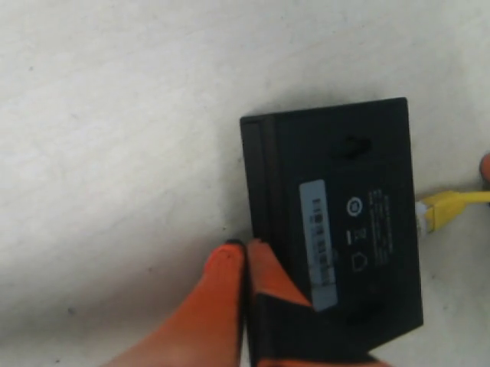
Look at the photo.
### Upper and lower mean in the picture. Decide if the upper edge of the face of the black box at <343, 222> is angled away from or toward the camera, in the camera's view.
toward

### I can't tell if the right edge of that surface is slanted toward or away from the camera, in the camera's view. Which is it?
away

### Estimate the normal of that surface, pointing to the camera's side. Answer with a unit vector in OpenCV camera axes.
[0.41, 0.09, -0.91]

